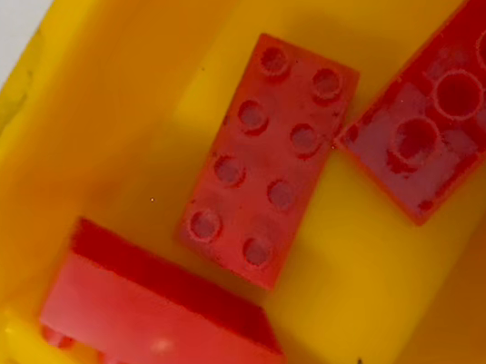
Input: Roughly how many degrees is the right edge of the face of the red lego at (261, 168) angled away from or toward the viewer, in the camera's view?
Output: toward by 1 degree
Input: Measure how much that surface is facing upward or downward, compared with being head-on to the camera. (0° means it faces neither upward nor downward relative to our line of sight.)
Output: up by 6 degrees
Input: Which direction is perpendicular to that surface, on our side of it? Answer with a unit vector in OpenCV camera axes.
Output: (-0.04, -0.08, -1.00)
